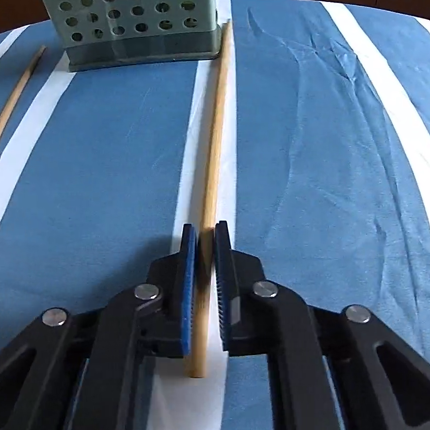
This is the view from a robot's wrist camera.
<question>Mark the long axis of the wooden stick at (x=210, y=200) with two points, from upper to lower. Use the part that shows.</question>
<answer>(x=226, y=21) and (x=193, y=377)</answer>
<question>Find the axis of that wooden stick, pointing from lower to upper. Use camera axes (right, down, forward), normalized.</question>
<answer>(0.07, -0.88, 0.47)</answer>
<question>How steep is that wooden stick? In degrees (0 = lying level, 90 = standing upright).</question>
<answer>1 deg.</answer>
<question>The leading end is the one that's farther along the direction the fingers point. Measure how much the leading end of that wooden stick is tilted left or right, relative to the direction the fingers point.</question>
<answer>6 deg right.</answer>
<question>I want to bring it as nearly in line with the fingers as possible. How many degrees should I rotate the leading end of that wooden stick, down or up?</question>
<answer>Turn it 36 deg down.</answer>
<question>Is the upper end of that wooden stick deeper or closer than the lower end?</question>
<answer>Deeper.</answer>
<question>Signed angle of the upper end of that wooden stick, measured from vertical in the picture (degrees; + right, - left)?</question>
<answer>5</answer>
